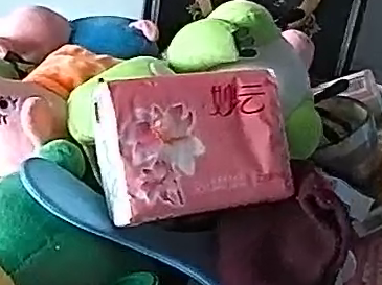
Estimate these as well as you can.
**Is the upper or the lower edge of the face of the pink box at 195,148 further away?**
upper

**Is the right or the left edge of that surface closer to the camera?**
left

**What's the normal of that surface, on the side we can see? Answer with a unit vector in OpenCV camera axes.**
x=0.19, y=-0.24, z=-0.95

